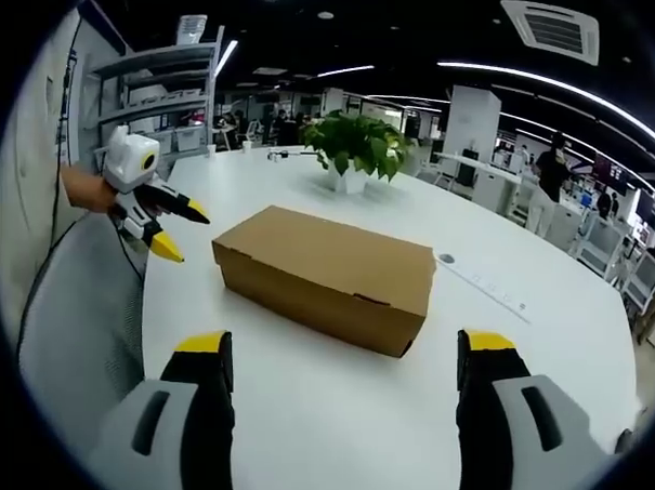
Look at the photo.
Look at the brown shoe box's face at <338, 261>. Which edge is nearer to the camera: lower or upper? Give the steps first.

Normal (right, down, forward): x=0.06, y=-0.85, z=-0.53
Result: the lower edge

